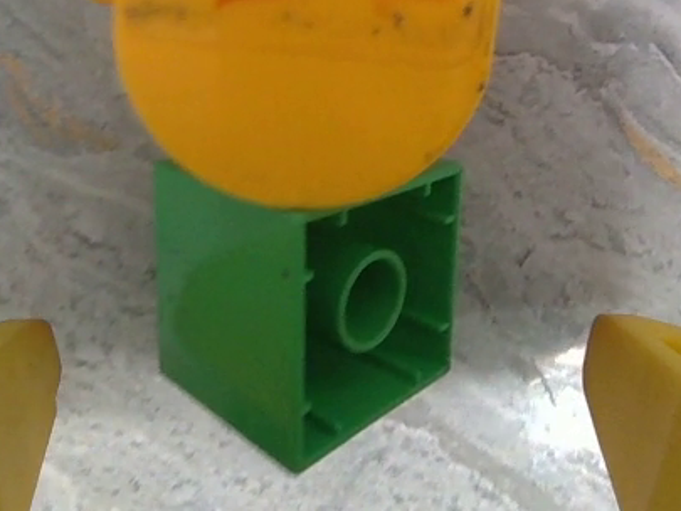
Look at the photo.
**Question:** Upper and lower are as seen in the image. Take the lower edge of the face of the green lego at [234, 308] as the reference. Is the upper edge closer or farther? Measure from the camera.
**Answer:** Closer

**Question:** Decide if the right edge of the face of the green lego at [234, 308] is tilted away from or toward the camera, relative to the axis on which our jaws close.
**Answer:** Toward the camera

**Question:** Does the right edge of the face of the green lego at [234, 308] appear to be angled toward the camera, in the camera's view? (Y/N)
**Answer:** Y

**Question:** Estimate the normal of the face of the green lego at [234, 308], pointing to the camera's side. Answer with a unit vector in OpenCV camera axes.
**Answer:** x=-0.70, y=0.22, z=-0.68

